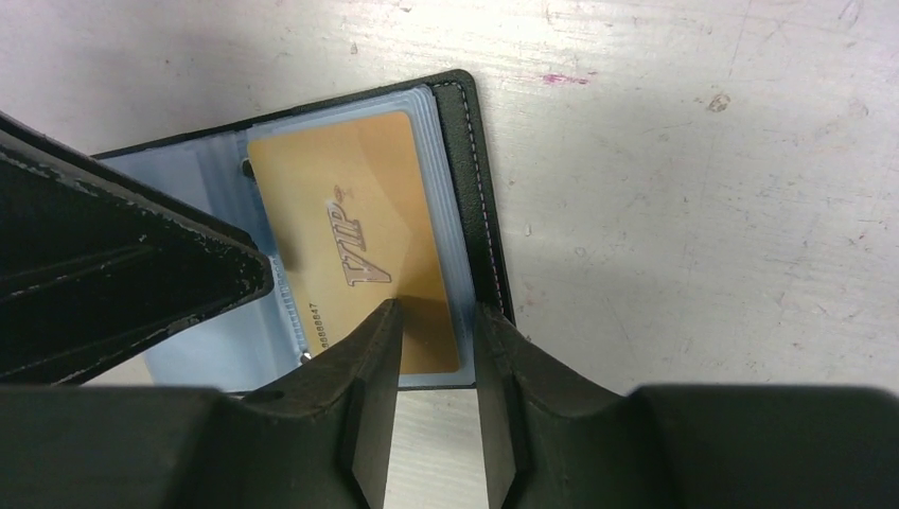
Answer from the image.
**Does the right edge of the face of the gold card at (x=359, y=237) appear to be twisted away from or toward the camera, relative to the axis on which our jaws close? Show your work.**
Normal (right, down, forward): x=-0.23, y=0.31, z=-0.92
Line between the fingertips: x=1.00, y=0.00, z=0.01
Result: Toward

